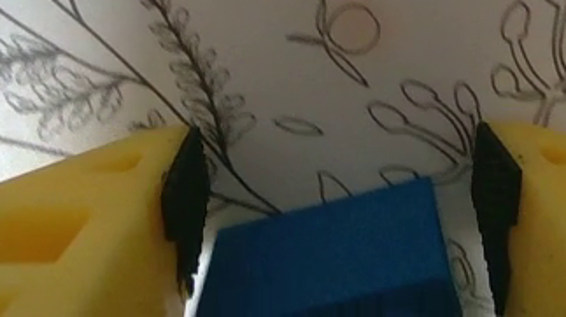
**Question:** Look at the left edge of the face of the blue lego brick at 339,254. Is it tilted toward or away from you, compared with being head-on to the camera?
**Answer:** away from me

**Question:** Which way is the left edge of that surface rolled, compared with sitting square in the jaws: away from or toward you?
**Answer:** away from me

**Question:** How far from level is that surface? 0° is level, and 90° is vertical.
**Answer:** 80 deg

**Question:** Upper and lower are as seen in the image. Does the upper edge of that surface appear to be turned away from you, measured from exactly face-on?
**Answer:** yes

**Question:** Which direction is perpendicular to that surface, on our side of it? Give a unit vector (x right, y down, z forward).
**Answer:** x=-0.30, y=-0.74, z=-0.60

